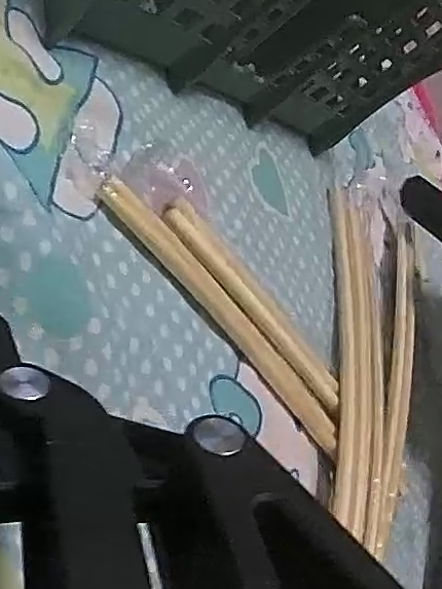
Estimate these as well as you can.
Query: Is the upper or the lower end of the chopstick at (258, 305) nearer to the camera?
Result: Upper.
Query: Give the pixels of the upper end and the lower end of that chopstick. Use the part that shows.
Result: (168, 204) and (342, 409)
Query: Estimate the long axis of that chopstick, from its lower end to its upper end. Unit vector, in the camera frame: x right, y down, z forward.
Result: [-0.59, -0.62, -0.52]
